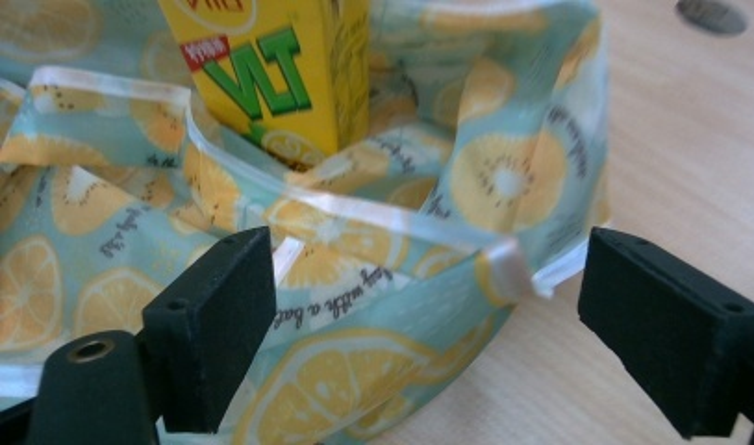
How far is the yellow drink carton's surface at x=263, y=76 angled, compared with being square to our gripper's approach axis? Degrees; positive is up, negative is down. -34
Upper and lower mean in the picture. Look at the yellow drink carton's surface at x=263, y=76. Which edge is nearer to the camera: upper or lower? The upper edge
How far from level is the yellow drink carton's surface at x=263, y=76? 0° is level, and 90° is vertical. 83°
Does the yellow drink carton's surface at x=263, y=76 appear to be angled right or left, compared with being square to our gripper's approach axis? Left
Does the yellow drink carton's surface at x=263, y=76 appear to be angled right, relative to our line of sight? No
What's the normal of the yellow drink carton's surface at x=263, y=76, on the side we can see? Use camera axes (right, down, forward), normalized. [-0.25, 0.76, -0.59]
